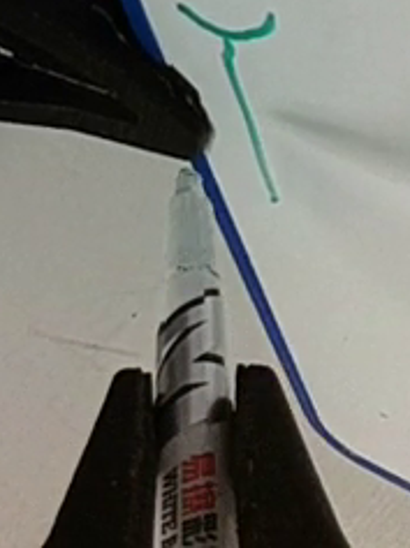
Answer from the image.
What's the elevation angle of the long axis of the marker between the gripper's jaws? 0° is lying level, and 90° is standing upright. 26°
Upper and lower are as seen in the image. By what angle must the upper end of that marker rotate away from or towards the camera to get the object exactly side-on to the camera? turn it 51° towards the camera
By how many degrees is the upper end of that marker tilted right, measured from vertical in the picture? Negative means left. 0
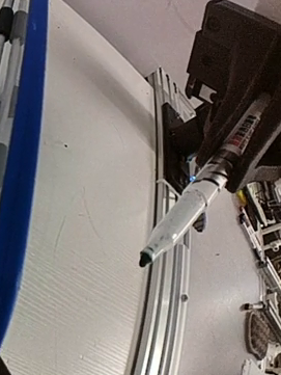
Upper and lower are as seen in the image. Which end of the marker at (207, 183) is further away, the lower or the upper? the upper end
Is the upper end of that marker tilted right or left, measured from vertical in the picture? right
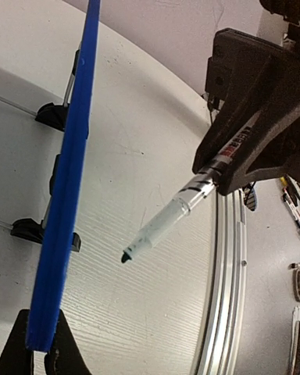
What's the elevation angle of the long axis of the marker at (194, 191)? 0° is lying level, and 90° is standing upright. 26°
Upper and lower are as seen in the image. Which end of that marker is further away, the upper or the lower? the upper end
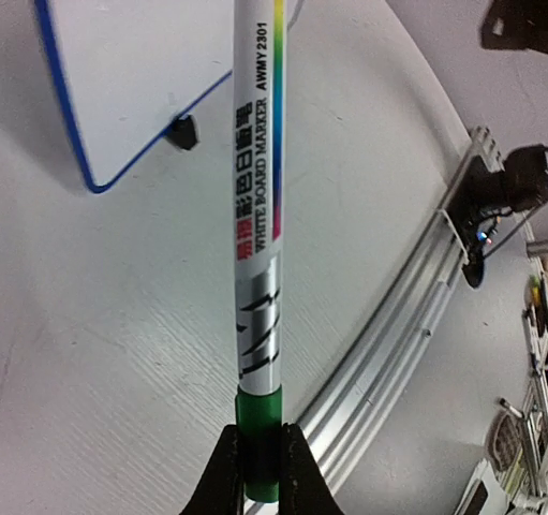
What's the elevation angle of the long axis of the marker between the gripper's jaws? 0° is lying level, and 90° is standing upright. 20°
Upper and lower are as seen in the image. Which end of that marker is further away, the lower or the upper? the lower end
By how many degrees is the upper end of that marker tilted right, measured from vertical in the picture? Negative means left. 0
